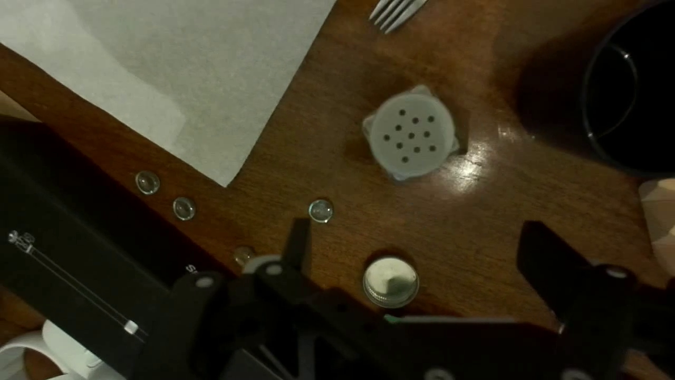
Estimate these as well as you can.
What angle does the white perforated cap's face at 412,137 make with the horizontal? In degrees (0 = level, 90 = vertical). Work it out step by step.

Normal (right, down, forward): x=-0.23, y=0.22, z=-0.95
Up: x=-0.13, y=0.22, z=-0.97
Result: 6°

